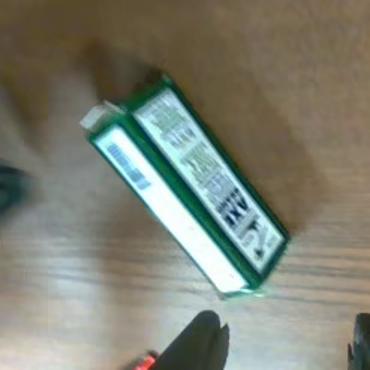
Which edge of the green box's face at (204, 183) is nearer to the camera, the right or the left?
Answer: Left.
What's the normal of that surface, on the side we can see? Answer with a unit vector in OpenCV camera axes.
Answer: x=0.55, y=-0.25, z=-0.79
